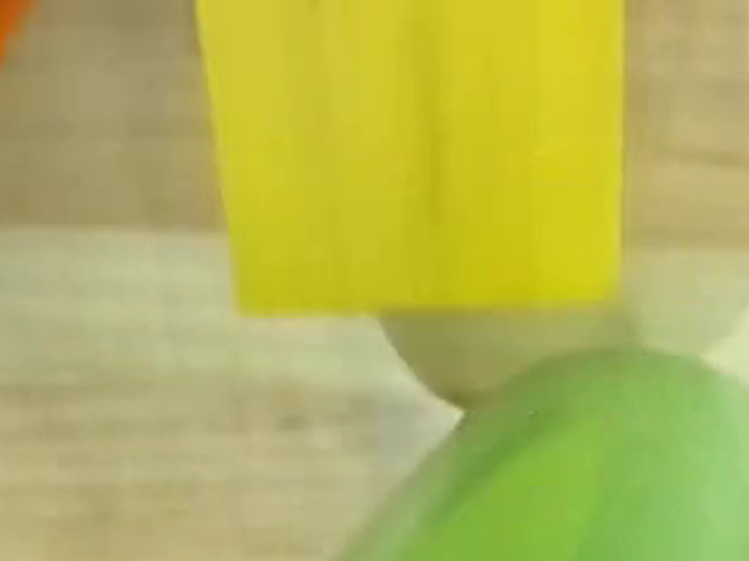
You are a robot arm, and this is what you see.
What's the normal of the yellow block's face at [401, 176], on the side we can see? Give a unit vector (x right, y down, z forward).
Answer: x=-0.07, y=0.43, z=-0.90
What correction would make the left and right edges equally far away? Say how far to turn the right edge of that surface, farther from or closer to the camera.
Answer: Turn it 3 deg farther from the camera.
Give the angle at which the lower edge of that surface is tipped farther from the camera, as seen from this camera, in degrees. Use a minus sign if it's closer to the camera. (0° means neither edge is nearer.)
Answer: 22
